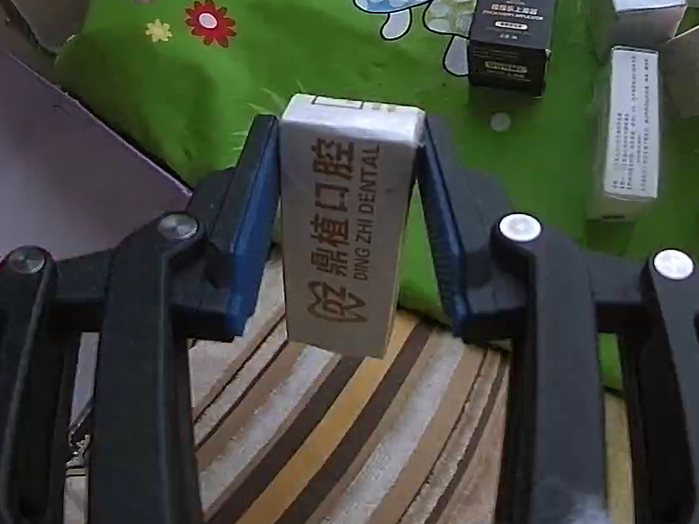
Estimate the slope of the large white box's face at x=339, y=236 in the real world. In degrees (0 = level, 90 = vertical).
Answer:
54°
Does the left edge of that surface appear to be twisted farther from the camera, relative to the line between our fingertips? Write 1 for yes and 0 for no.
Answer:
1
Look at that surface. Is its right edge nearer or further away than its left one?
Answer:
Nearer
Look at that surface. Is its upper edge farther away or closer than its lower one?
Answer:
Closer
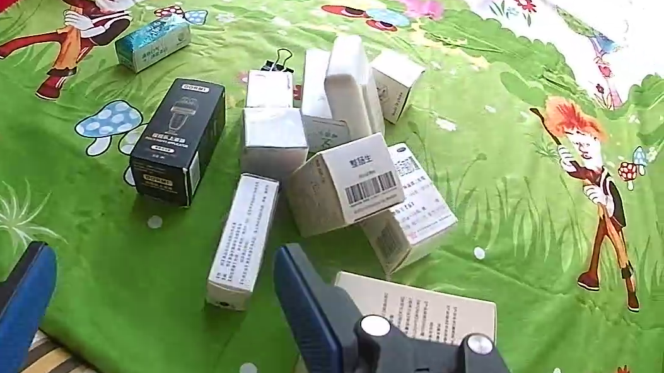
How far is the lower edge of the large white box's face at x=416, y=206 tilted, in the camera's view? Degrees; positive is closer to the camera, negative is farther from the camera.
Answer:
35
